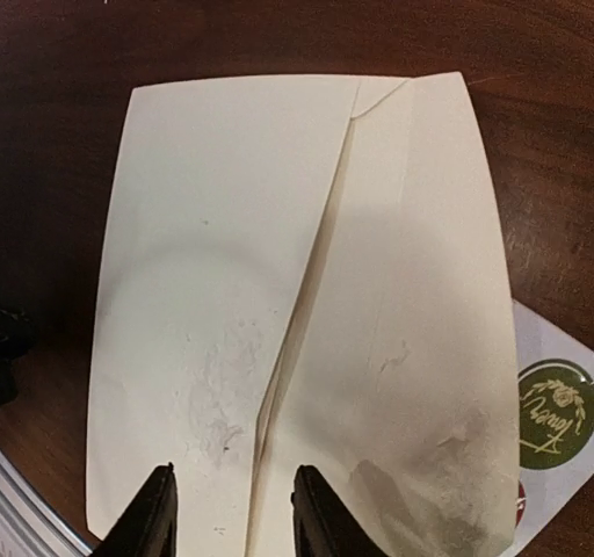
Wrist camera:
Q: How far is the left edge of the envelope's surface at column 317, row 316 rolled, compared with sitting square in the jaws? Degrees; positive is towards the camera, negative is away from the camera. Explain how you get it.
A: Normal (right, down, forward): x=-0.34, y=0.01, z=-0.94
Line between the fingertips: x=0.99, y=-0.02, z=0.16
Result: -29
